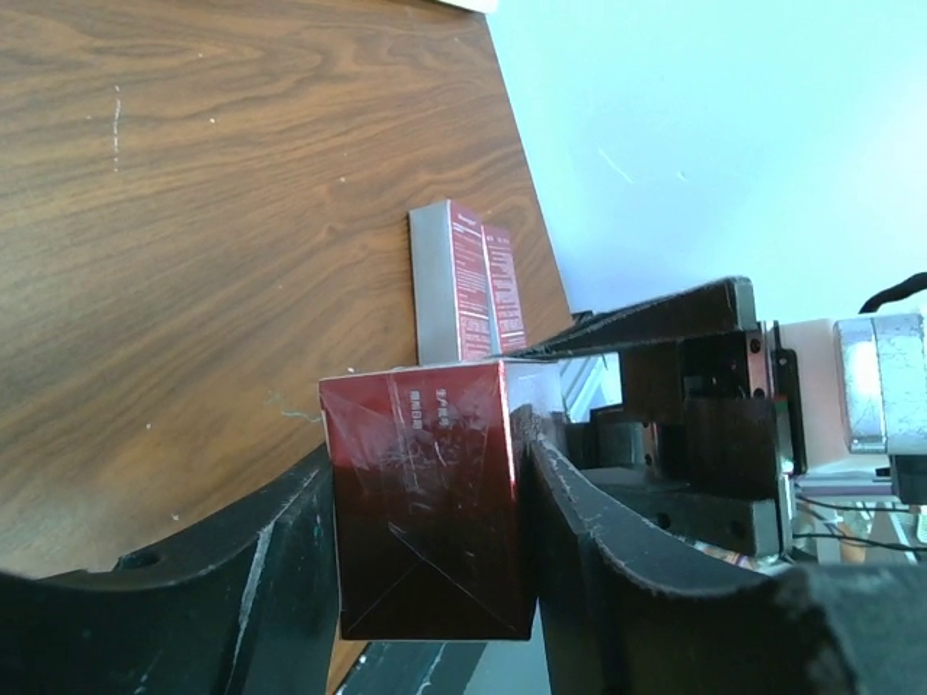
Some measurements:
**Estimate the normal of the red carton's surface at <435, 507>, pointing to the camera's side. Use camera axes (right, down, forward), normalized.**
[-0.15, -0.07, -0.99]

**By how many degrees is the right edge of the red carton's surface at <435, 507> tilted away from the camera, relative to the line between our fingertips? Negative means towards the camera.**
-8

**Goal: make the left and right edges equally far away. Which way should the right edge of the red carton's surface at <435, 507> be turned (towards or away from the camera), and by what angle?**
turn it 11 deg away from the camera

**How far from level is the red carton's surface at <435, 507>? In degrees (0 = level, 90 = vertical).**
67 deg

